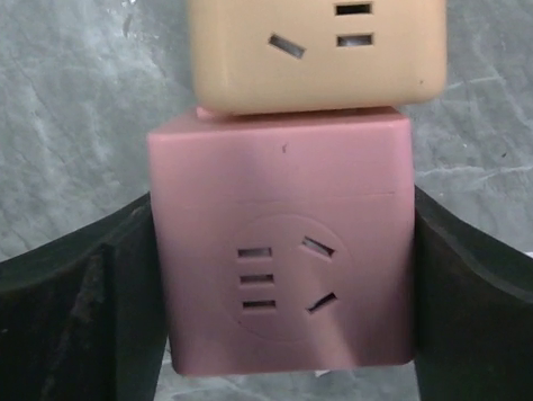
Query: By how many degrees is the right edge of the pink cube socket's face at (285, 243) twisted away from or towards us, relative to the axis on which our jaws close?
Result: 0 degrees
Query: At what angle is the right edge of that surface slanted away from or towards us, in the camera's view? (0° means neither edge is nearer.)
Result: 3 degrees towards
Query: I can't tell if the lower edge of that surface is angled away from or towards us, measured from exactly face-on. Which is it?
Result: away
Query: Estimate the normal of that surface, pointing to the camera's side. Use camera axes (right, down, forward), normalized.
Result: x=-0.09, y=0.29, z=-0.95
